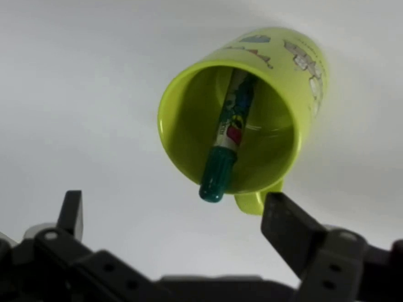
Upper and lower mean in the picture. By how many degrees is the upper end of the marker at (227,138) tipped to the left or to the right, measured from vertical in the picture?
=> 17 degrees right.
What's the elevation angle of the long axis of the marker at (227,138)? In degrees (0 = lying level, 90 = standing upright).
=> 52 degrees.
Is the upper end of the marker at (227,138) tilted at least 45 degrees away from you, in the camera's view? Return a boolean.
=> False
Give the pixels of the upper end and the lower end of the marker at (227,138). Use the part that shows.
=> (248,71) and (207,201)
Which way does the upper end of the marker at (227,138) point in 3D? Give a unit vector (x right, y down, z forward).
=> x=0.28, y=-0.90, z=0.34
